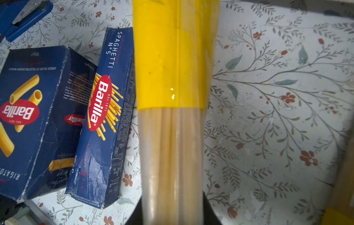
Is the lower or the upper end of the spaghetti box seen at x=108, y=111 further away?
The upper end.
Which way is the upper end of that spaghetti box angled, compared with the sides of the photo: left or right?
Right.
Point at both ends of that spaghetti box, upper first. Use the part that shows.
x=125, y=24 and x=88, y=209
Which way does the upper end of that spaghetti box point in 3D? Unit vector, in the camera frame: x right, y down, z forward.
(0.09, -0.98, 0.19)
